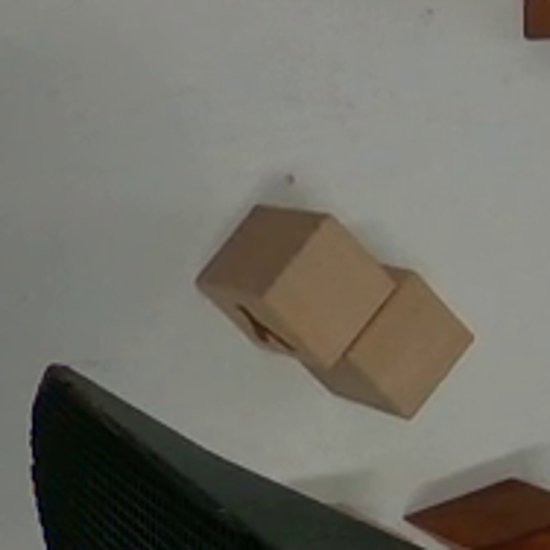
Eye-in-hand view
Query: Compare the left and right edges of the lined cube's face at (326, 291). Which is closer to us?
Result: Left.
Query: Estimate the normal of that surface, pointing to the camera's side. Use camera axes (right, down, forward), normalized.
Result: x=0.58, y=0.14, z=-0.80
